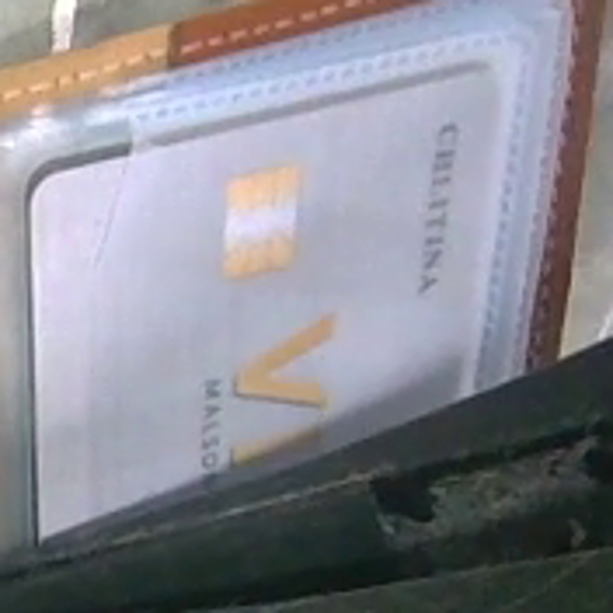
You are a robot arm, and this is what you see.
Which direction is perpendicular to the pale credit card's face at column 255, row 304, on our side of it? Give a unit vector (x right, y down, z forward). x=0.66, y=0.19, z=-0.73
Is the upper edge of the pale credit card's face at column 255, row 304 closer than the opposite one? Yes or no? Yes
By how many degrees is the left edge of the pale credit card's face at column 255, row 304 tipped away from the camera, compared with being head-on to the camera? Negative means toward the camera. -40
